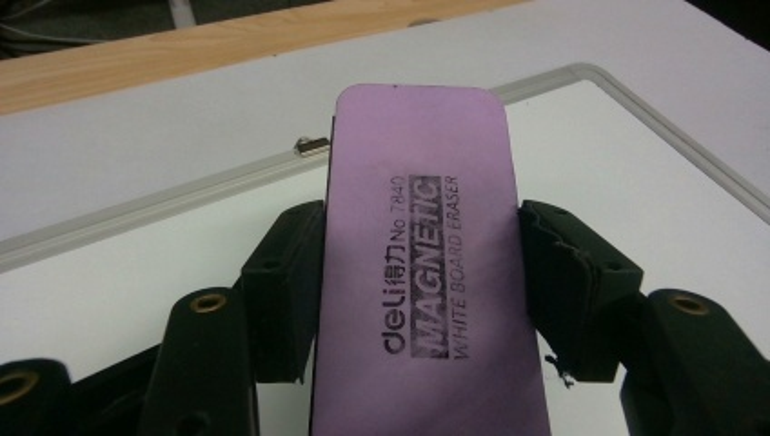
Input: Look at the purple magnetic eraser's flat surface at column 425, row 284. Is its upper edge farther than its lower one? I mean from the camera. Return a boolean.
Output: True
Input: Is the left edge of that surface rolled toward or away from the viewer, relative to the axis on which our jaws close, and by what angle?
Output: 2° toward the viewer
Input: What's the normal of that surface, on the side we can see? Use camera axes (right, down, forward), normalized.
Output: [0.04, -0.41, -0.91]
